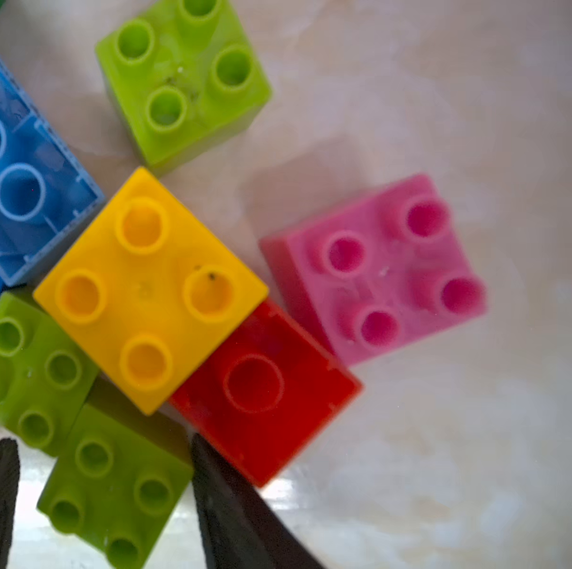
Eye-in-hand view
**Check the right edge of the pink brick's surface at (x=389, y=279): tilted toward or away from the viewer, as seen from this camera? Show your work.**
Normal (right, down, forward): x=0.34, y=0.07, z=-0.94
Result: away

